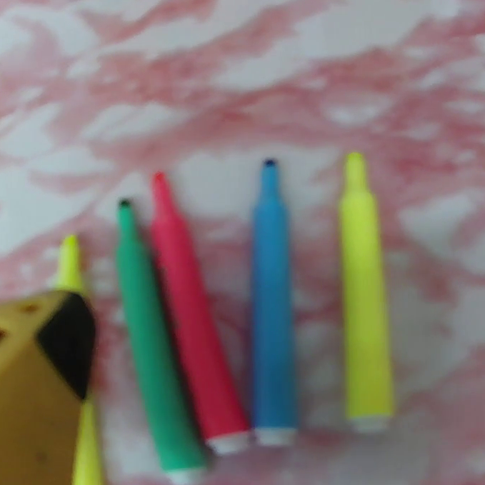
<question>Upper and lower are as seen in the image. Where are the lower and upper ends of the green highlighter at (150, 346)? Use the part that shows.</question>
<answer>(188, 482) and (125, 200)</answer>
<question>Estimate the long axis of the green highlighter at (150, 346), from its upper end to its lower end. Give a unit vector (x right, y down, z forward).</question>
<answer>[0.25, 0.85, -0.47]</answer>
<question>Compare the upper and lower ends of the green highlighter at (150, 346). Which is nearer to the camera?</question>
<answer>Lower.</answer>
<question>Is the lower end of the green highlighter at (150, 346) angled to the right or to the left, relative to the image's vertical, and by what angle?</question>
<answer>Right by 13 deg.</answer>
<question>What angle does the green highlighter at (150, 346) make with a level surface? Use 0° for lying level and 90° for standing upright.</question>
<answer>0 deg.</answer>
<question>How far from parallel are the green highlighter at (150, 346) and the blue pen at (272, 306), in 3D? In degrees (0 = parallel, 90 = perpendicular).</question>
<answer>16 deg.</answer>
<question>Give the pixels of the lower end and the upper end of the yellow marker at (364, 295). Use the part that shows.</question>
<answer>(372, 432) and (352, 153)</answer>
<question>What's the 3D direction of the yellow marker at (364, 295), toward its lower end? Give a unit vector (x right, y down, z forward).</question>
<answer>[-0.06, 0.89, -0.45]</answer>
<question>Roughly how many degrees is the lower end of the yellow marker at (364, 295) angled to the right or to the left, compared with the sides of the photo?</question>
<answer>Right by 4 deg.</answer>
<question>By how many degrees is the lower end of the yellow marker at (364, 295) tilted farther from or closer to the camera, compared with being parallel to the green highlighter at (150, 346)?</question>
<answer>Closer by 4 deg.</answer>
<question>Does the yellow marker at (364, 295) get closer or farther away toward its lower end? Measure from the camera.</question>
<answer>Closer.</answer>
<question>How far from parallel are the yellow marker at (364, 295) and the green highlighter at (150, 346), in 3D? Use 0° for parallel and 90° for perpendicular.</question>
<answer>18 deg.</answer>
